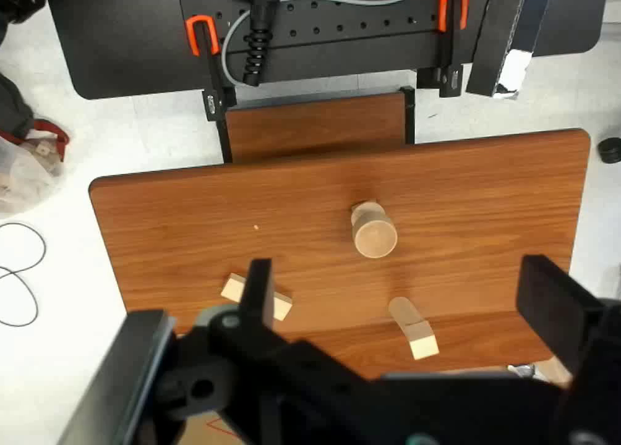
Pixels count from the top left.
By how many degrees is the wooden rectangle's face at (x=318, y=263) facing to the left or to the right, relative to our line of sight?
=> To the right by 3°.
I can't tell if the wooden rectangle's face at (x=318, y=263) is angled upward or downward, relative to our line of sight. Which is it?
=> Downward.
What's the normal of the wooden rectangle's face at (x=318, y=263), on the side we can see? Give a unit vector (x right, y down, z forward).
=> [0.03, 0.45, -0.89]
